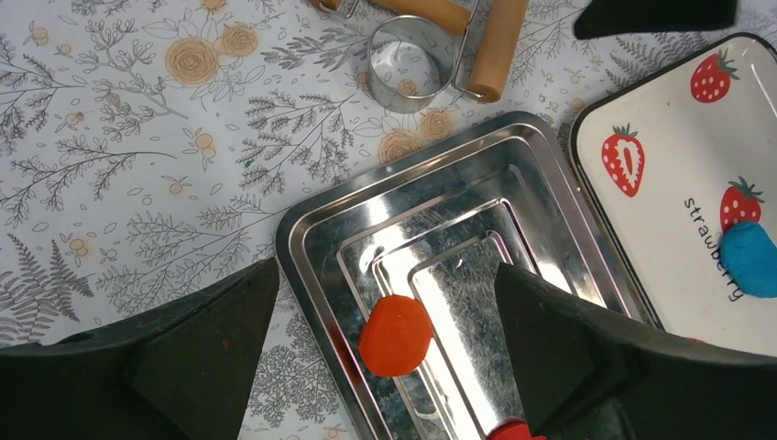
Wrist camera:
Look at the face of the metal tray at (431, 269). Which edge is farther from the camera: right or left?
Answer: The right edge.
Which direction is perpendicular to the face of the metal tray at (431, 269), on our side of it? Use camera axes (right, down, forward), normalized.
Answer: x=0.17, y=-0.11, z=-0.98
